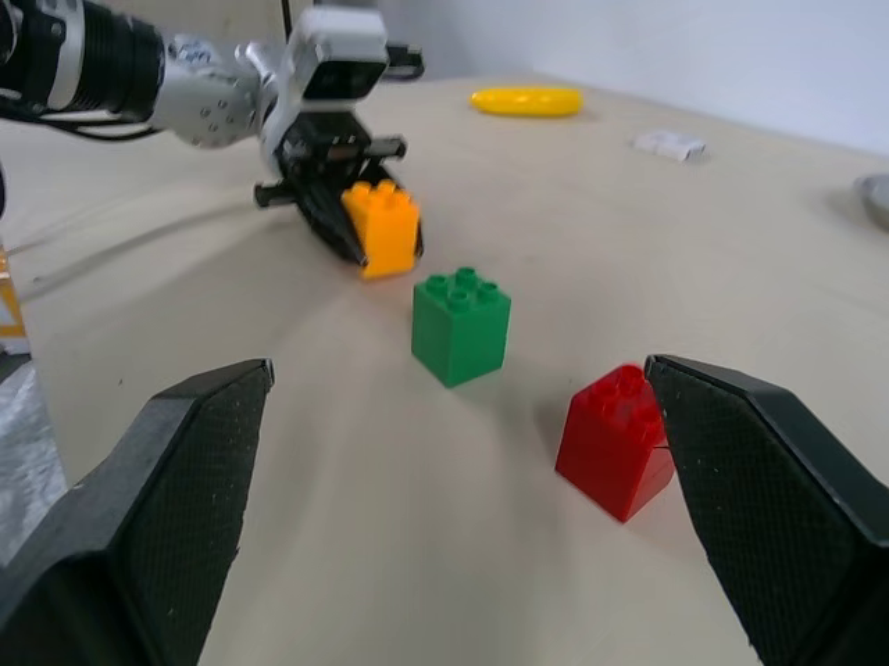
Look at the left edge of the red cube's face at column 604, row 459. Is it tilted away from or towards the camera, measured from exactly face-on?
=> Away
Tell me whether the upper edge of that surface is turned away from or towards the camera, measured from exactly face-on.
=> Towards
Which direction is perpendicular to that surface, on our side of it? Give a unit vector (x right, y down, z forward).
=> x=-0.76, y=0.29, z=-0.58
